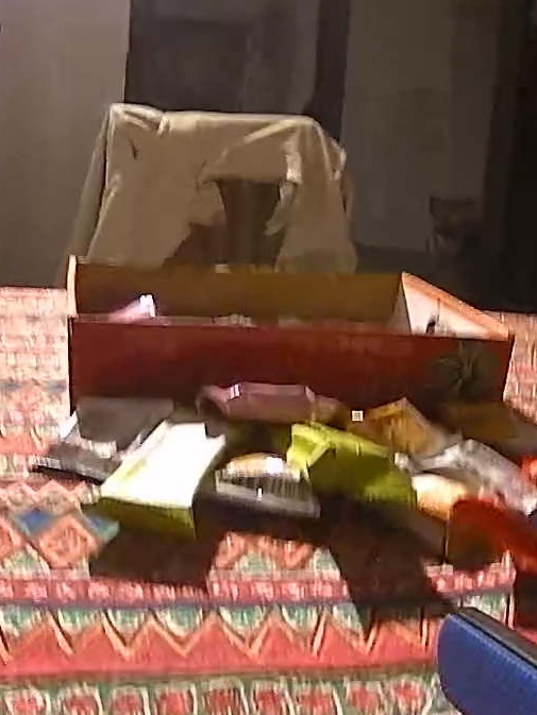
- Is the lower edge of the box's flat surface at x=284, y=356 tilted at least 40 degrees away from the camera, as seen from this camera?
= no
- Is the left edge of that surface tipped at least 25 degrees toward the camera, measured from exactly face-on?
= no
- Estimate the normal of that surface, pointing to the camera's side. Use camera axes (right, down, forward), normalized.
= [0.23, 0.32, -0.92]
